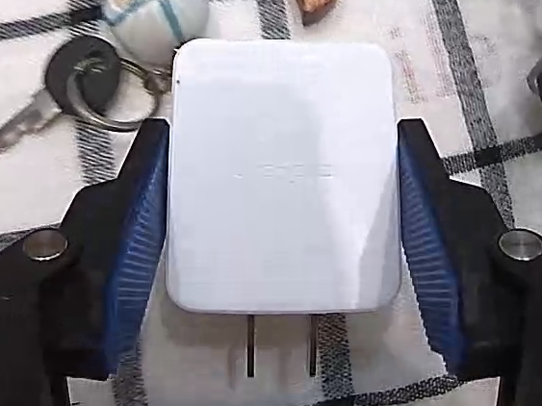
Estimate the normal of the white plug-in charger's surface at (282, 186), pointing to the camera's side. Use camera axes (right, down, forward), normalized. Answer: [0.06, -0.04, -1.00]
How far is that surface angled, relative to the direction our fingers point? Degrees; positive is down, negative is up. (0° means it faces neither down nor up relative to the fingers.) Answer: -39
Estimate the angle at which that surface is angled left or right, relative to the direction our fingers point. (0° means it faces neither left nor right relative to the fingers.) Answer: 4° right.
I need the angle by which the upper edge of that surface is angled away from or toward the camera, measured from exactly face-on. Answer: 4° away.
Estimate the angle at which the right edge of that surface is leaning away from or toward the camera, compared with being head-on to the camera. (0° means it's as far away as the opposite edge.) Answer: 4° away.
